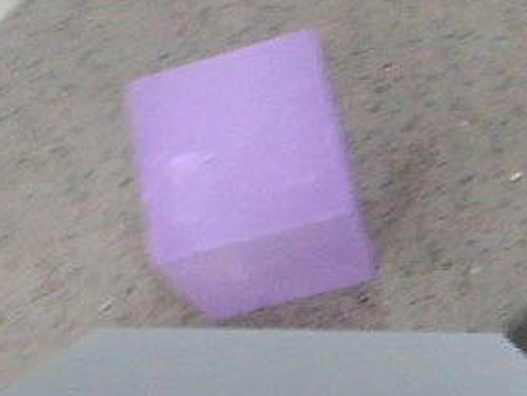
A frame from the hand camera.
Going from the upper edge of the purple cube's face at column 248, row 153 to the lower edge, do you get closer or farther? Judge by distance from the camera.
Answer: Closer
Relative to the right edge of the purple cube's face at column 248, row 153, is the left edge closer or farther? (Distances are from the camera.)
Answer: Farther
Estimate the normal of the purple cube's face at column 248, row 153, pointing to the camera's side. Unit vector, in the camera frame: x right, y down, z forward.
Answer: (-0.19, -0.40, -0.89)
